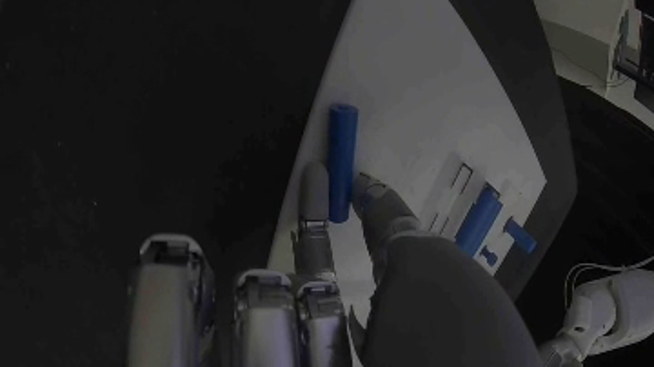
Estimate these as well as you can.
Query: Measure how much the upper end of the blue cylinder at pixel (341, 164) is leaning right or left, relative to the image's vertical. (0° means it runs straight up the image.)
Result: 3 degrees right.
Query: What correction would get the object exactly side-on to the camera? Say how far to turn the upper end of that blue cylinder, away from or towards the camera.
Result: Turn it 25 degrees away from the camera.
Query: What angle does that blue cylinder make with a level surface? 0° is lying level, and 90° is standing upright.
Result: 4 degrees.
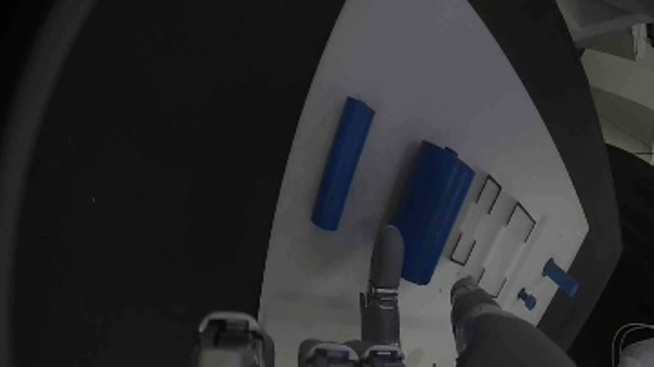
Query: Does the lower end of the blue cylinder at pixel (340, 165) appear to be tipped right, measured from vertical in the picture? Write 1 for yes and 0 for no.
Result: 0
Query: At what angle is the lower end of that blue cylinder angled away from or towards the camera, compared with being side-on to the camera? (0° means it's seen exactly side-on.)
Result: 5 degrees away.
